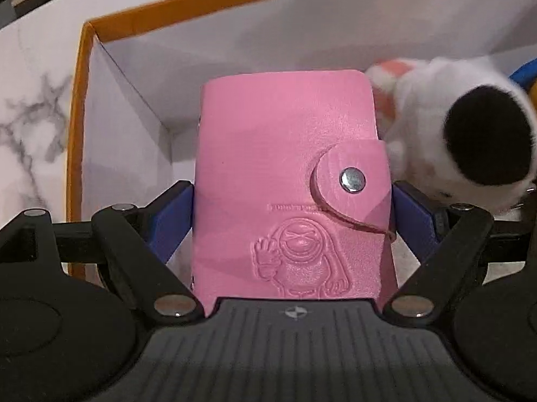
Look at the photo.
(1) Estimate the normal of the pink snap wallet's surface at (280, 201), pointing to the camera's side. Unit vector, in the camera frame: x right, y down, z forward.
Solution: [-0.13, -0.27, -0.95]
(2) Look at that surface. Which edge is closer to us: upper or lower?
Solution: lower
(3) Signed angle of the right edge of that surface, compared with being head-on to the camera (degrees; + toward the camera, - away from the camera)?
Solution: 6
